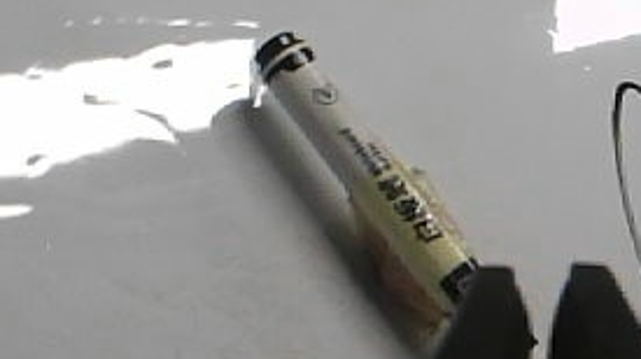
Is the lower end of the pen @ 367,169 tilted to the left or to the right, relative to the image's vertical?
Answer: Right
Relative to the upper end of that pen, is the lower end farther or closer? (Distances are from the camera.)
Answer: Closer
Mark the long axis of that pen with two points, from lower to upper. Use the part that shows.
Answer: 466,299 and 268,40
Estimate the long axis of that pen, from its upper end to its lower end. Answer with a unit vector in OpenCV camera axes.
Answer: (0.59, 0.78, -0.22)
